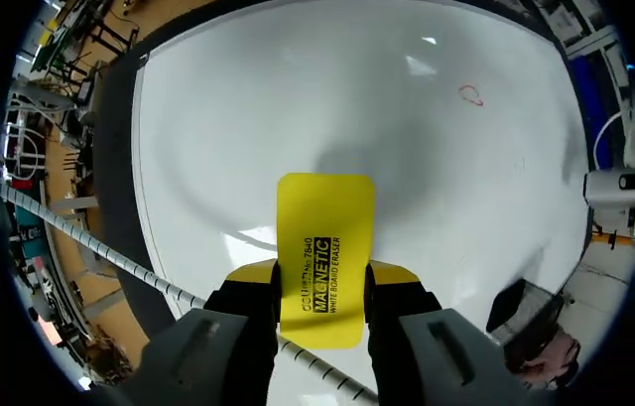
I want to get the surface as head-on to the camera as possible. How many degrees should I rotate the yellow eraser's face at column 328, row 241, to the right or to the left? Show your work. Normal (right, down, forward): [0.01, 0.04, -1.00]
Result: Turn it 4° to the left
